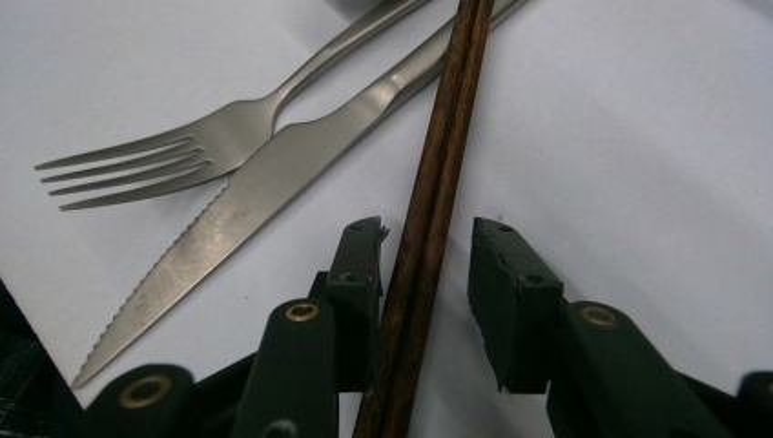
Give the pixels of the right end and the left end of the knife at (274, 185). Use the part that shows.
(456, 29) and (57, 375)
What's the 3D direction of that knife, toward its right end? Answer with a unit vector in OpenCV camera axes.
x=0.73, y=-0.67, z=0.13
